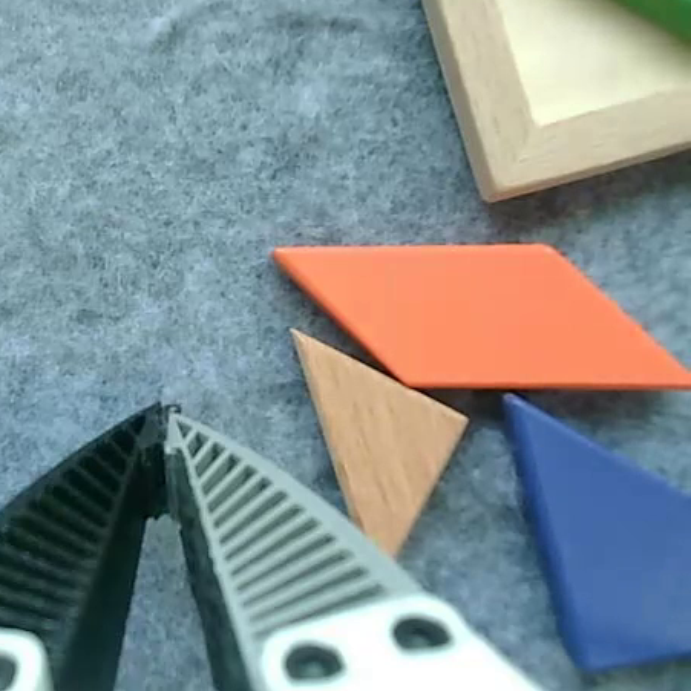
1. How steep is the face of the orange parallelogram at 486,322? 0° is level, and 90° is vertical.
1°.
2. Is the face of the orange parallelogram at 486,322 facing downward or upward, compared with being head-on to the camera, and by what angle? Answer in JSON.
{"direction": "up", "degrees": 5}
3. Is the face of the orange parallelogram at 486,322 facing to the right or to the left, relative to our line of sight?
Right.
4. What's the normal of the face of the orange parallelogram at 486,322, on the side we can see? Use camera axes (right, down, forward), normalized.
x=0.09, y=-0.06, z=-0.99
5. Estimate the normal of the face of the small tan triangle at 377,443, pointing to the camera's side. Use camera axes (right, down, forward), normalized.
x=0.09, y=-0.05, z=-0.99
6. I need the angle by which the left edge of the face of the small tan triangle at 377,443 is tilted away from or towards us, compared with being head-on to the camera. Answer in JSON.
{"direction": "towards", "degrees": 8}
